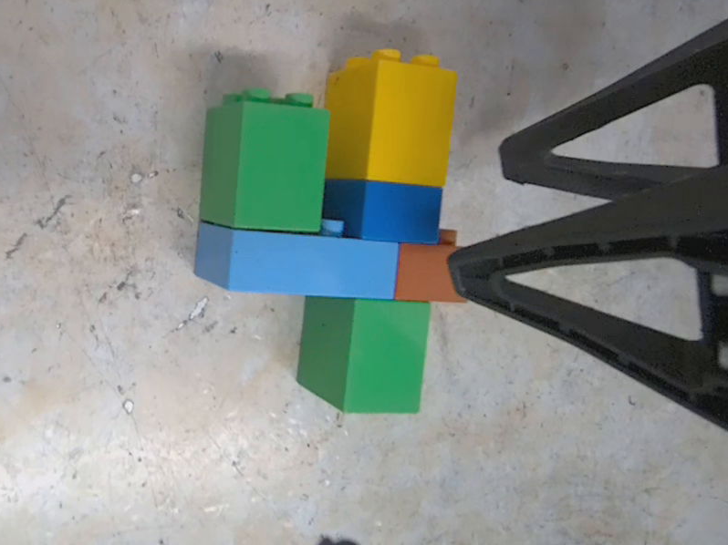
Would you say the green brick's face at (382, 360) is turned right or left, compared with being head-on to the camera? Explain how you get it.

Normal (right, down, forward): [0.49, 0.19, -0.85]
Result: right

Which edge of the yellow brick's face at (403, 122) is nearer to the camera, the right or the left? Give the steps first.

Normal (right, down, forward): [0.55, 0.14, -0.82]
Result: left

